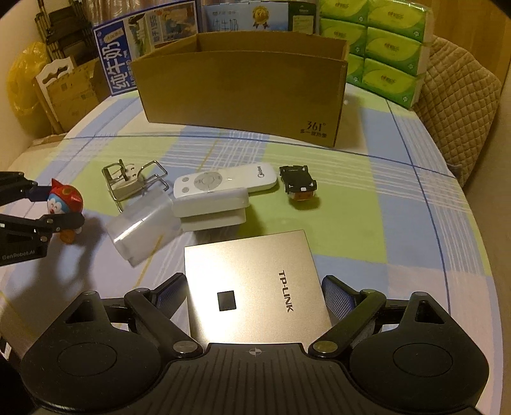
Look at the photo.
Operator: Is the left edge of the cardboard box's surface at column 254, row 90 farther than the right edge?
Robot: yes
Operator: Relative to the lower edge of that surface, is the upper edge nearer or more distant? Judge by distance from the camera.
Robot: nearer
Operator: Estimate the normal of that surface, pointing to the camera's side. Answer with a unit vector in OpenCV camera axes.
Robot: [-0.33, 0.75, -0.57]
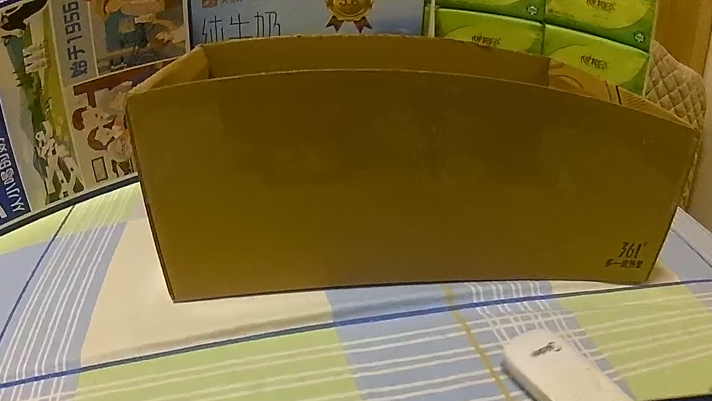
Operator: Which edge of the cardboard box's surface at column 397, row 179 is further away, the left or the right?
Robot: the right edge
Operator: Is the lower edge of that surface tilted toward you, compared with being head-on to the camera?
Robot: no
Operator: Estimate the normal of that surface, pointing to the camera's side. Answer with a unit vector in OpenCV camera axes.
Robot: [0.14, 0.46, -0.88]
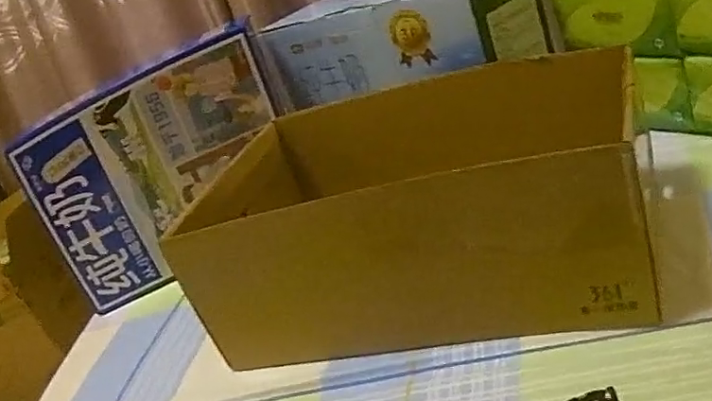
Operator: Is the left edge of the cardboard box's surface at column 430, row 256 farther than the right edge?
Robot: yes
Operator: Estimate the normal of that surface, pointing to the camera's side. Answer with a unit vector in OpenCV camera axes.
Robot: [-0.29, 0.50, -0.81]
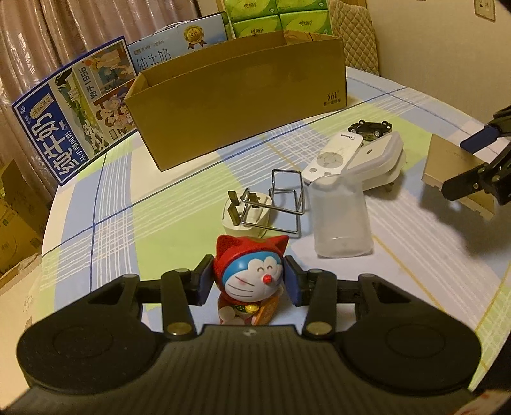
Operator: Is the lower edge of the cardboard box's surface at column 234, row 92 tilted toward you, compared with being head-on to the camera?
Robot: no
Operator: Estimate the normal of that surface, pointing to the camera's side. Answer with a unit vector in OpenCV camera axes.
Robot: [0.34, 0.68, -0.65]
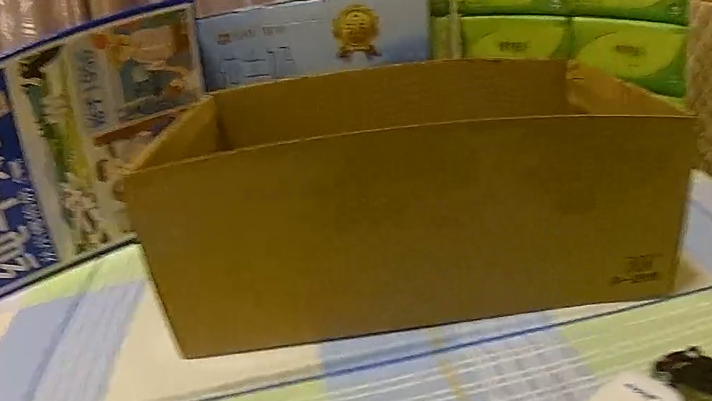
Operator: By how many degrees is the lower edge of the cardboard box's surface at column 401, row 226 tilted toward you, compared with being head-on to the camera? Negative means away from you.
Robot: -27
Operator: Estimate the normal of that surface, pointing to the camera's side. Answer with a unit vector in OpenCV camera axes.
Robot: [0.03, 0.41, -0.91]
